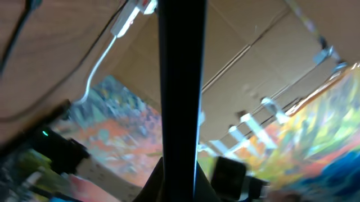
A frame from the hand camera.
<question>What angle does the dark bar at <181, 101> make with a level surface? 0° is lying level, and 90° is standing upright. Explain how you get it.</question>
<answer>Ends: upper <182, 0>; lower <181, 201>
Axis, lower to upper (right, down, forward): (0.00, -0.92, -0.40)
Up: (0.76, 0.62, 0.22)
Result: 41°</answer>
